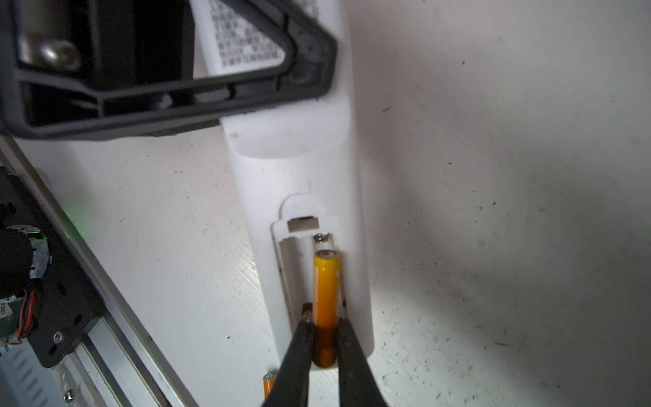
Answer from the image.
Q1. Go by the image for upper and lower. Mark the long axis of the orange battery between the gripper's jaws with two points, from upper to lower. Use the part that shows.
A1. column 327, row 249 and column 323, row 367

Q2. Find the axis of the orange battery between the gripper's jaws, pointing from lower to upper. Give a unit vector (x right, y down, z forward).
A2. [0.04, -0.99, -0.13]

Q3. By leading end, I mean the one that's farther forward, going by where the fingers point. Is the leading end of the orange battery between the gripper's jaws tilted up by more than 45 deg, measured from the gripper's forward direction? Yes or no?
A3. yes

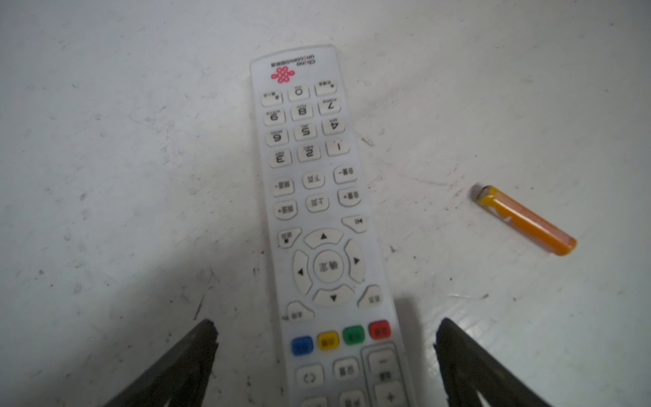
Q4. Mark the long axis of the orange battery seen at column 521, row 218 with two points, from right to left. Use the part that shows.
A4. column 571, row 251 and column 479, row 191

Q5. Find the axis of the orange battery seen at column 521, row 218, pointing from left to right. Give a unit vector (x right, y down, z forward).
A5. [0.80, 0.58, -0.17]

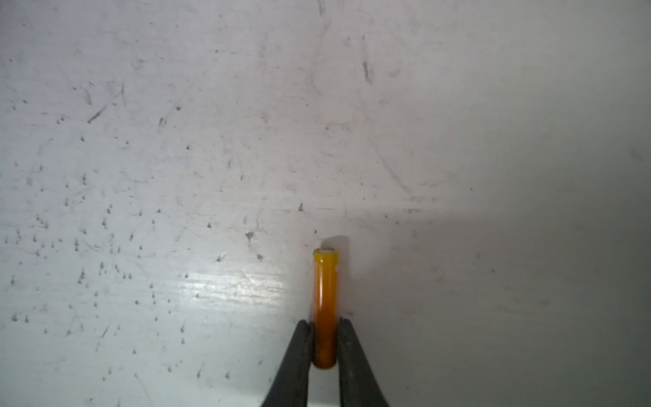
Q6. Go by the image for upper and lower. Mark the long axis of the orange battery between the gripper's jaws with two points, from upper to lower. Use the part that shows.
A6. column 325, row 248 and column 324, row 368

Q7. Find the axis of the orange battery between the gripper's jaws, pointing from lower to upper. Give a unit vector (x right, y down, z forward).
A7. [0.00, -1.00, 0.00]

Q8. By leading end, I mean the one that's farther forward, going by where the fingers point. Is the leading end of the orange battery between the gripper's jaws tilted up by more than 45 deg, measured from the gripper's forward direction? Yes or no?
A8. yes

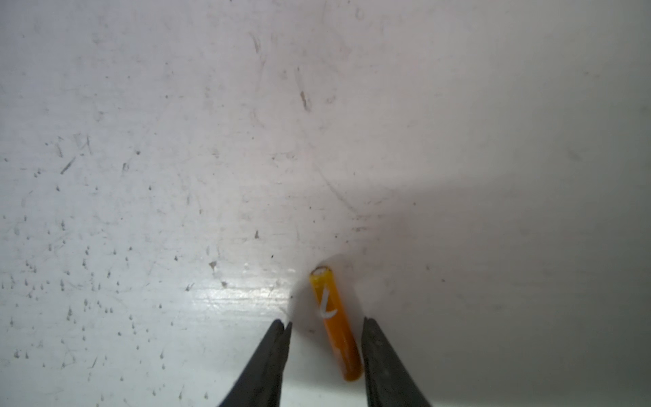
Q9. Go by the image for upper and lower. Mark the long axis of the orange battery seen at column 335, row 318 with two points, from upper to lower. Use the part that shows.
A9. column 318, row 267 and column 355, row 379

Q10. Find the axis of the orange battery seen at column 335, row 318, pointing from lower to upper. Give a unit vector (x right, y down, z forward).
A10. [-0.34, -0.94, -0.02]

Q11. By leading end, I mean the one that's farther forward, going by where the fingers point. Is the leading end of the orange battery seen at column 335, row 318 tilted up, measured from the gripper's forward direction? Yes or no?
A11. yes

